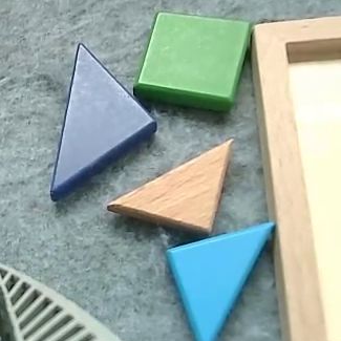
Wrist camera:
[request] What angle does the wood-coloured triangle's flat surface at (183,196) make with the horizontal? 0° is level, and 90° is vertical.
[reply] 0 degrees
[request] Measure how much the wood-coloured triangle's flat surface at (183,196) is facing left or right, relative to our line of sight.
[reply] 4 degrees right
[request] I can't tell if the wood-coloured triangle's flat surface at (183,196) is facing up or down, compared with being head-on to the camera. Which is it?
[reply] up
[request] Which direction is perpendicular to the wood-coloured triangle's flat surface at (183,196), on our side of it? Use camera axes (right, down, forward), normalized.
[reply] (0.05, -0.39, -0.92)
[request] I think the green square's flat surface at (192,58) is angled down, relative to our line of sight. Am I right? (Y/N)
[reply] N
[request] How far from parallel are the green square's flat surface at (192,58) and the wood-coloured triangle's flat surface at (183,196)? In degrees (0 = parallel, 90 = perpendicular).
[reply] 0 degrees
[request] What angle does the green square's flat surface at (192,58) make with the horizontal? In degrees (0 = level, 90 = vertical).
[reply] 1 degree
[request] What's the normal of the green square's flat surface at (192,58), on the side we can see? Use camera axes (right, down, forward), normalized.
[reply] (0.05, -0.38, -0.92)
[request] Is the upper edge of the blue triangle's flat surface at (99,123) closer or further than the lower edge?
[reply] further
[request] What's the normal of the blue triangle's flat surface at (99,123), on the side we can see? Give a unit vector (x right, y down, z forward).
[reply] (0.06, -0.39, -0.92)
